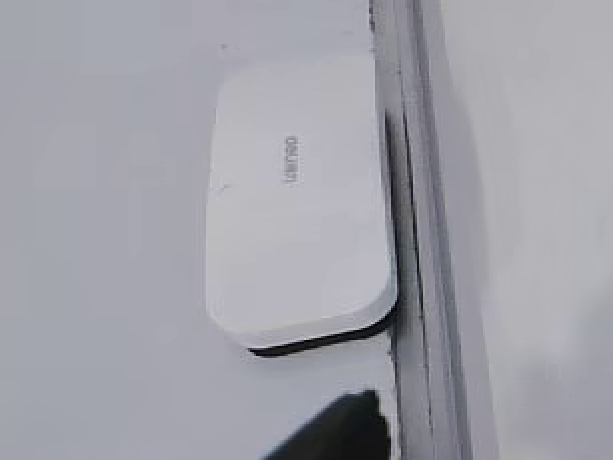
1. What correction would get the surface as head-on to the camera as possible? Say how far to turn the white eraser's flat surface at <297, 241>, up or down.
turn it 35° down
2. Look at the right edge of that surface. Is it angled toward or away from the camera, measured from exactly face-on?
toward
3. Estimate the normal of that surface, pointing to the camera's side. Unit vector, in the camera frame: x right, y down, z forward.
x=-0.31, y=-0.55, z=-0.78
